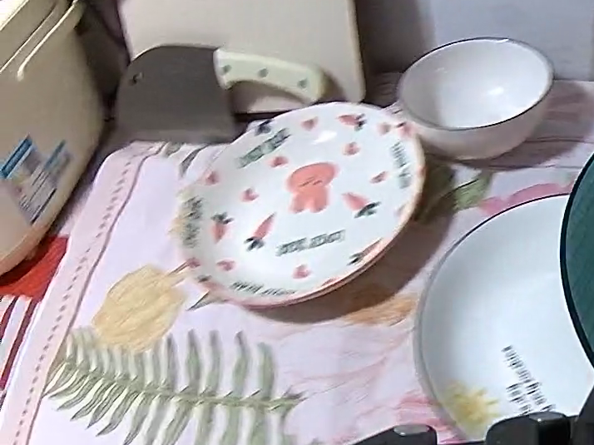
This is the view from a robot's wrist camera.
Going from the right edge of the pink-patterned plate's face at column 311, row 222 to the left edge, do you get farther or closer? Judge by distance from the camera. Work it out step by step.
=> Normal (right, down, forward): x=-0.33, y=-0.65, z=-0.68
Result: Farther
